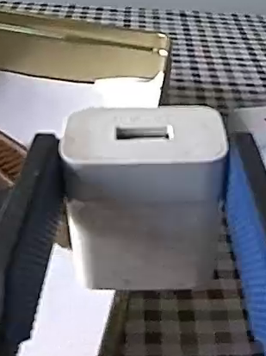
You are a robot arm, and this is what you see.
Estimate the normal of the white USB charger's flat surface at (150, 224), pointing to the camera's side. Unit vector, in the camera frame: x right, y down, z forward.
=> [-0.02, 0.67, -0.74]
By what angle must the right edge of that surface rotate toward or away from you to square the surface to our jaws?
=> turn it away from me by 1°
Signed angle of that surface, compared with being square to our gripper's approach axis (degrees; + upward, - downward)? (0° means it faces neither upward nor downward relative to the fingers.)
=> -9
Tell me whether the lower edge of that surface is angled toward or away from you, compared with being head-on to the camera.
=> away from me
